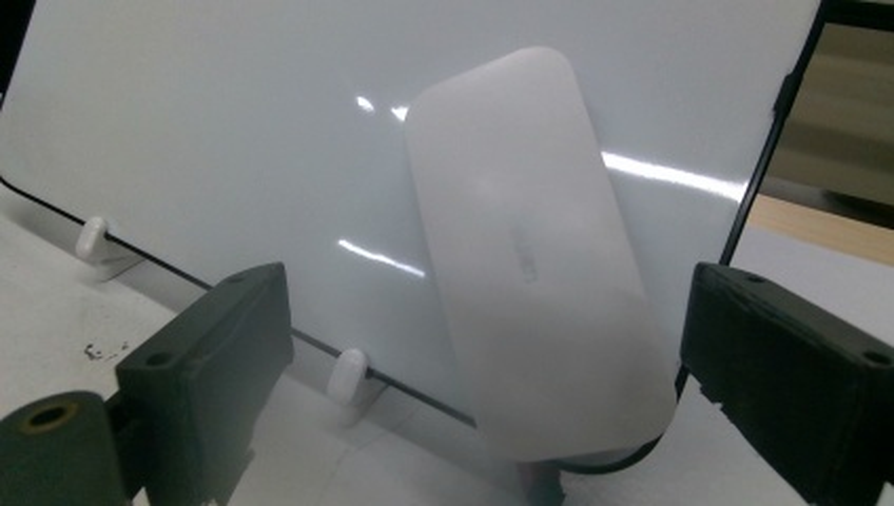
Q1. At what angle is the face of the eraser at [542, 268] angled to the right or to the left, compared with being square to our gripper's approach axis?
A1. 20° to the left

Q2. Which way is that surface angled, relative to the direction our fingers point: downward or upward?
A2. upward

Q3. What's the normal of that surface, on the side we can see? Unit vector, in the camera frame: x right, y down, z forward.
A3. (-0.32, -0.04, -0.95)

